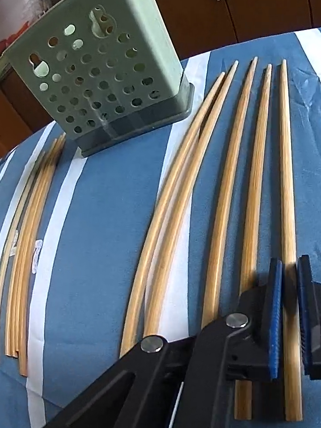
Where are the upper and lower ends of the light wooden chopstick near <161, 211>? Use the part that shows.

<222, 71> and <124, 358>

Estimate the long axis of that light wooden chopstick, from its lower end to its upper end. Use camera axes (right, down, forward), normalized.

[0.31, -0.86, 0.41]

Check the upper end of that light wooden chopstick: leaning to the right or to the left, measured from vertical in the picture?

Right

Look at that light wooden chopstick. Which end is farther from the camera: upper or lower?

Upper

